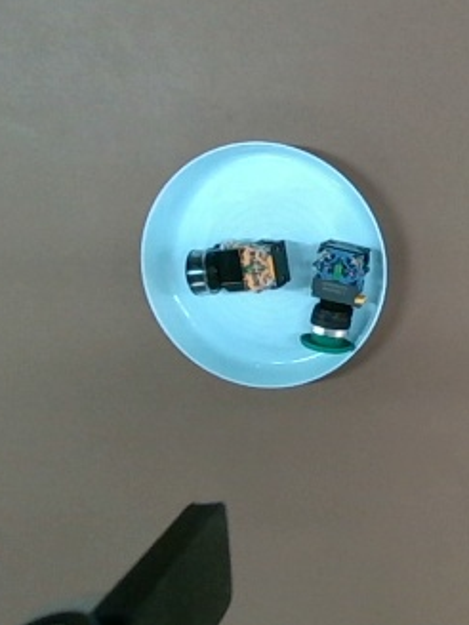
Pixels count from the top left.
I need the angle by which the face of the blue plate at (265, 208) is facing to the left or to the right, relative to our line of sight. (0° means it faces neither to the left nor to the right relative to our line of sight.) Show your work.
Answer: Normal (right, down, forward): (-0.38, 0.23, -0.89)
Result: 21° to the left
